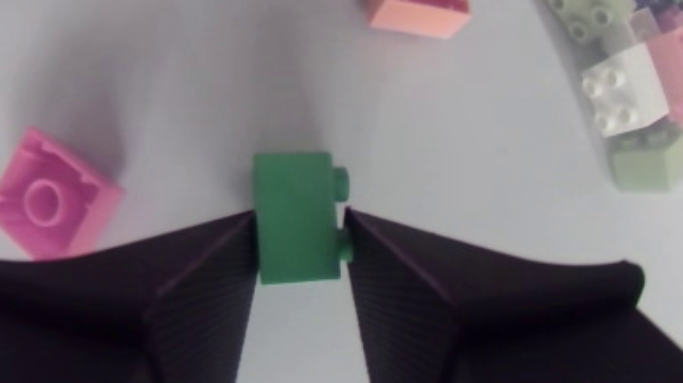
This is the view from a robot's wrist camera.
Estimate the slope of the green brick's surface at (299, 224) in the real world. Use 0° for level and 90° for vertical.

11°

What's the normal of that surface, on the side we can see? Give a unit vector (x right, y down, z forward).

x=0.13, y=-0.22, z=-0.97

